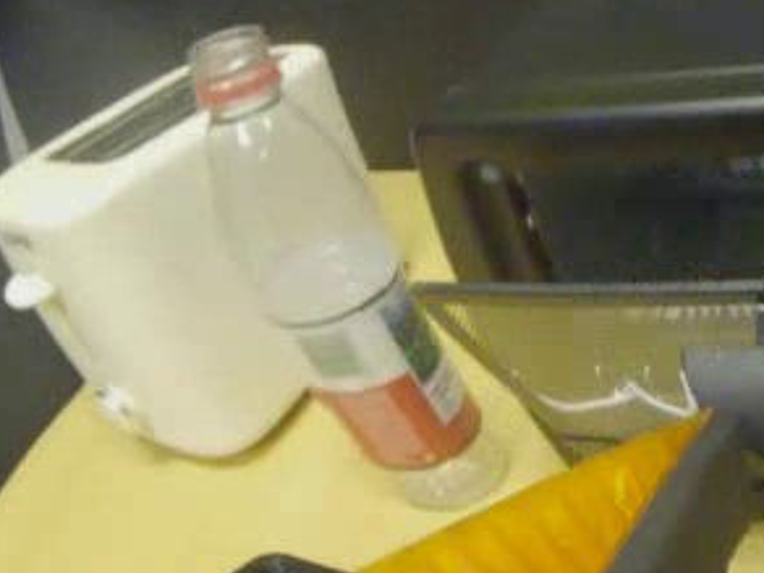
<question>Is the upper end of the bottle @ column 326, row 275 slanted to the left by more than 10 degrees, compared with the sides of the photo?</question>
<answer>yep</answer>
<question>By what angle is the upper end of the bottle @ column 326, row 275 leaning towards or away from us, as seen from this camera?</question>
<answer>towards by 19 degrees</answer>
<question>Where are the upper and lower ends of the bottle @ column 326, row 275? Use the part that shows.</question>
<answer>column 223, row 31 and column 475, row 501</answer>
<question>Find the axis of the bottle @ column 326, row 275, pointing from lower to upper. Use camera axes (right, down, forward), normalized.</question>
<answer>x=-0.40, y=-0.85, z=-0.33</answer>
